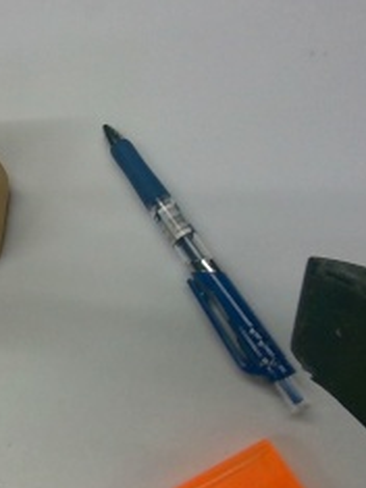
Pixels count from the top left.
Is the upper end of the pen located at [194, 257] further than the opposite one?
yes

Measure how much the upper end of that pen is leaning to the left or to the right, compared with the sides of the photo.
33 degrees to the left

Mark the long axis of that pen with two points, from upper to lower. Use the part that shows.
[107, 124] and [293, 411]

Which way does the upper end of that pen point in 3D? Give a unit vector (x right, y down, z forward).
(-0.48, -0.79, 0.38)

